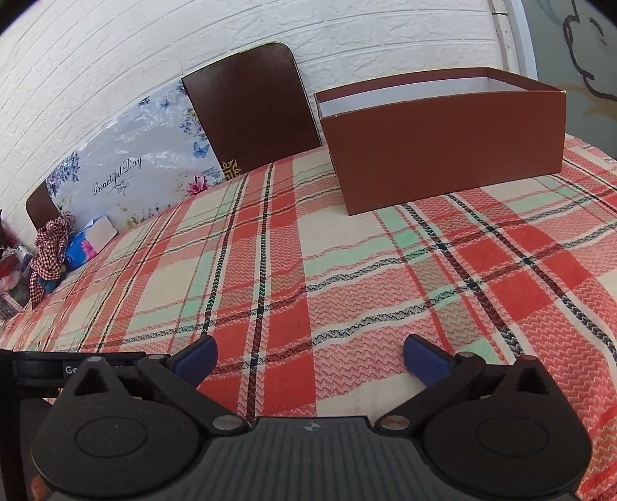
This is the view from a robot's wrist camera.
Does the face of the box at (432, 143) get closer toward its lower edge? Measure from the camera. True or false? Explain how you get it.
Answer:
Normal (right, down, forward): (0.02, 0.67, -0.74)
Result: False
